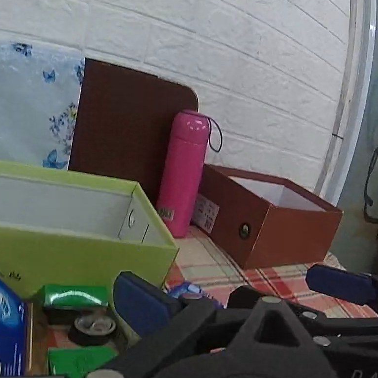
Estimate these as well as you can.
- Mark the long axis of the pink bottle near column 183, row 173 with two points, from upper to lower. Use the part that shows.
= column 194, row 111 and column 168, row 235
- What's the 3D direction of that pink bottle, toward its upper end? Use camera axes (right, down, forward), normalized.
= [0.23, -0.95, -0.22]
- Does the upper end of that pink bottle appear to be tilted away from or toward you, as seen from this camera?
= Toward.
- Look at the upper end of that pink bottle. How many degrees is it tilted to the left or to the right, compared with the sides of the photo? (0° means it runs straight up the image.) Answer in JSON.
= {"direction": "right", "degrees": 12}
